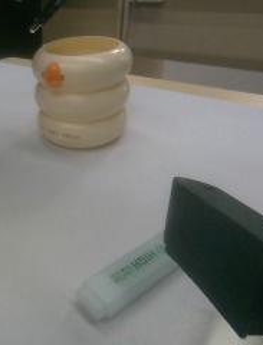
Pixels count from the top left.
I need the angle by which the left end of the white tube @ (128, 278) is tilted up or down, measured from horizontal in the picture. 35° down.
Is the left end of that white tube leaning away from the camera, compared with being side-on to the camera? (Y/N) N
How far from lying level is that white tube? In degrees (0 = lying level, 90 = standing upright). 1°.
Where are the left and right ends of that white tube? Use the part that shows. (84, 309) and (172, 246)
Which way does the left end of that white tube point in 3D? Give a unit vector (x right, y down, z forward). x=-0.68, y=0.38, z=-0.62
